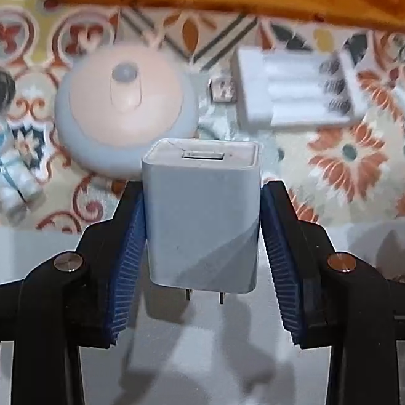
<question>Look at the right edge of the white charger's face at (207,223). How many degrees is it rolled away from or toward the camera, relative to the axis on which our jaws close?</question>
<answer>5 degrees toward</answer>
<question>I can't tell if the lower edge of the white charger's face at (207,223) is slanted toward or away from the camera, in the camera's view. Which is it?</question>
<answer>Away</answer>
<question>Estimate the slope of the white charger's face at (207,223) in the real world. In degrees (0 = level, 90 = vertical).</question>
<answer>30 degrees</answer>
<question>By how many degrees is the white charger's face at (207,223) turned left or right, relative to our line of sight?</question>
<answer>4 degrees left</answer>
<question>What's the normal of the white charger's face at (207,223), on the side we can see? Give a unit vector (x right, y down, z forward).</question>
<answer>[-0.08, 0.26, -0.96]</answer>
